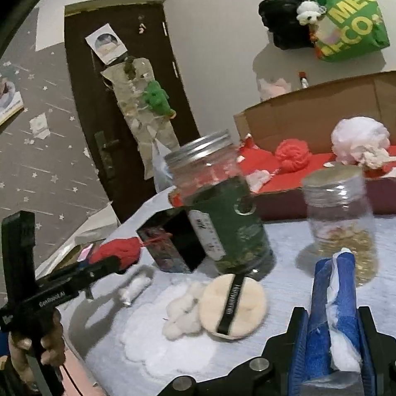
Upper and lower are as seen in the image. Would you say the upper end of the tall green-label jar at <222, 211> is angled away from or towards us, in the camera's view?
Towards
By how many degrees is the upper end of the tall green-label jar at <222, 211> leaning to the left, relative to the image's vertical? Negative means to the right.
22
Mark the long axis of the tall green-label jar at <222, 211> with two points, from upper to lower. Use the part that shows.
<196, 139> and <253, 282>
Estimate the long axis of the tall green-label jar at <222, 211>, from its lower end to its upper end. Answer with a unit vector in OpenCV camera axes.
x=-0.40, y=-0.91, z=-0.14
